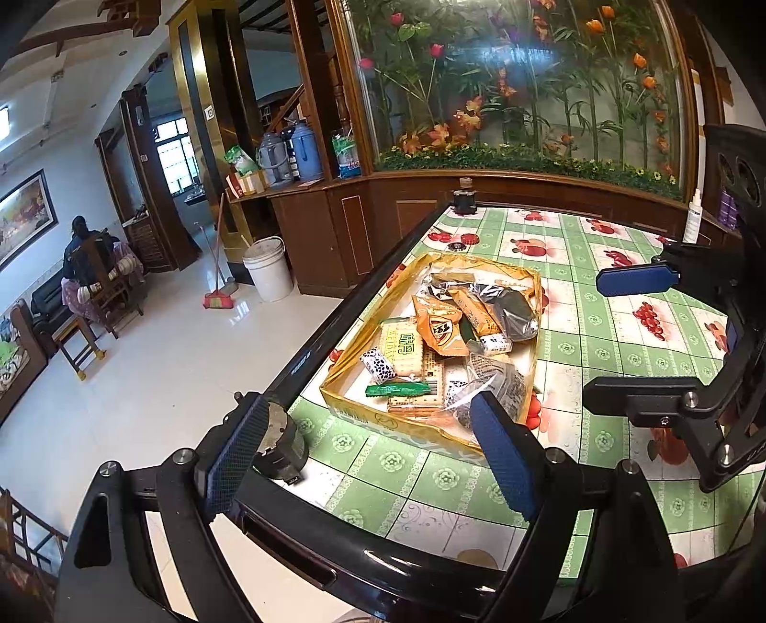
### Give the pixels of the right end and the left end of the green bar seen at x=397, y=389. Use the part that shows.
x=430, y=388 and x=365, y=390

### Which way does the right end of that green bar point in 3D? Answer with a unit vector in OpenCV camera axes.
x=0.98, y=-0.08, z=-0.16

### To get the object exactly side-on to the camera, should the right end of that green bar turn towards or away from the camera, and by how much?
Turn it away from the camera by 7°.

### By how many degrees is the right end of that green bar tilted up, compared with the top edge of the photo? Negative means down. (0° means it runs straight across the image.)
2

